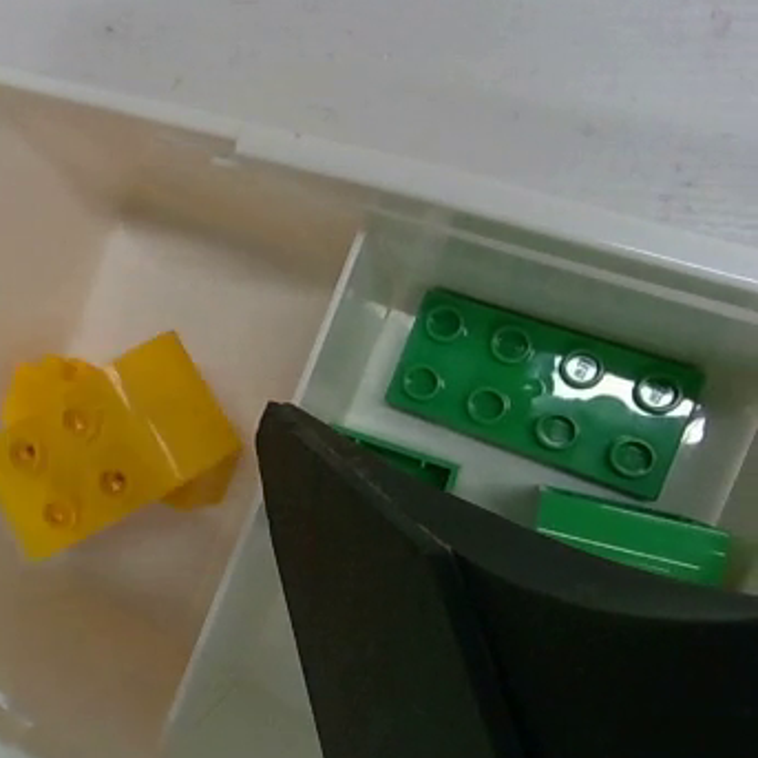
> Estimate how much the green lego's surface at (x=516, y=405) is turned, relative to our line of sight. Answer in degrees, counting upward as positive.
2
